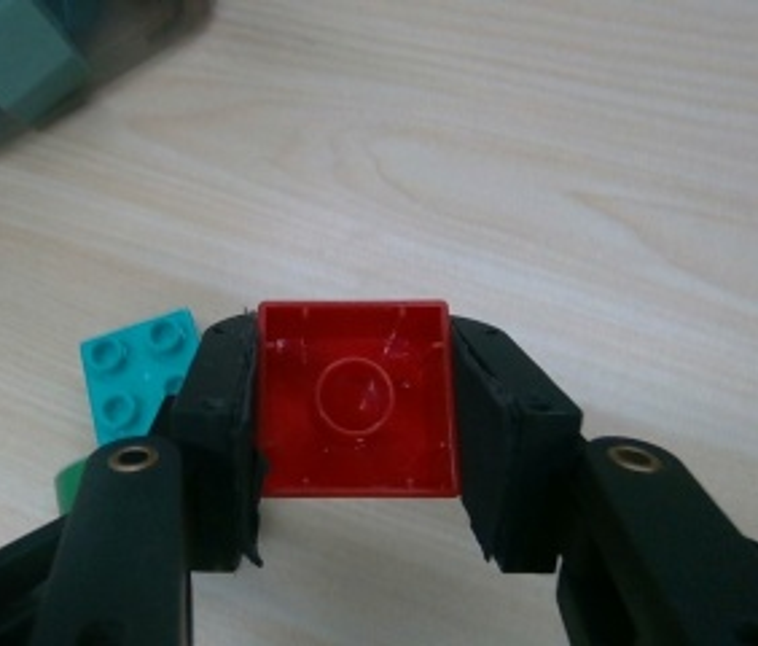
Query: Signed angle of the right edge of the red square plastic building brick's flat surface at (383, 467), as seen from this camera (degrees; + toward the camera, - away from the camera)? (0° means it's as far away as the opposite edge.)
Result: -3
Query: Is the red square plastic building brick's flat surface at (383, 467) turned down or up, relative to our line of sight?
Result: Up
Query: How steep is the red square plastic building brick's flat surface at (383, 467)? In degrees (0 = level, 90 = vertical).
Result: 1°
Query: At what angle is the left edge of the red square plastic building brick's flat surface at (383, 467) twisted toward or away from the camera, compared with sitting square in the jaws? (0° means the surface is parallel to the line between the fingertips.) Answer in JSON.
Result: {"direction": "away", "degrees": 5}
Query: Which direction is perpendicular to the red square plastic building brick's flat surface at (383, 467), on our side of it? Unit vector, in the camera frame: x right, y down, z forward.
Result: (0.04, -0.41, -0.91)
